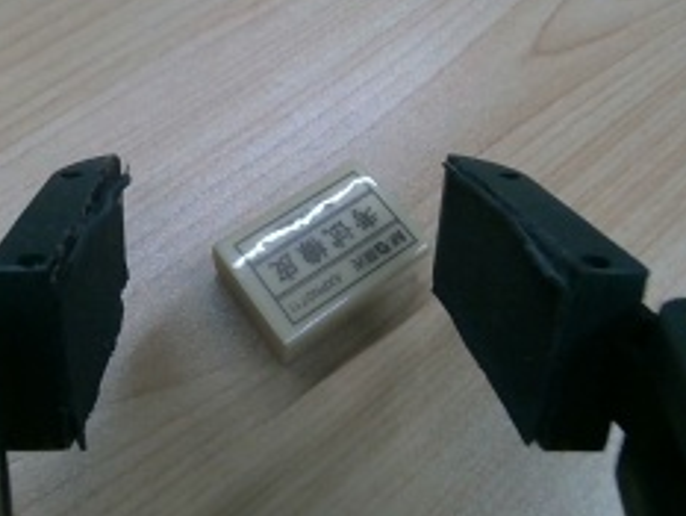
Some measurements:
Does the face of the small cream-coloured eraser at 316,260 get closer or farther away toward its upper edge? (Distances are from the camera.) Farther away
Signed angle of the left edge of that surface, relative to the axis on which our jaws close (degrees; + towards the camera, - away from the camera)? -1
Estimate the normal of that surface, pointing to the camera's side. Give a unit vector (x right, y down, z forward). x=0.16, y=-0.36, z=-0.92
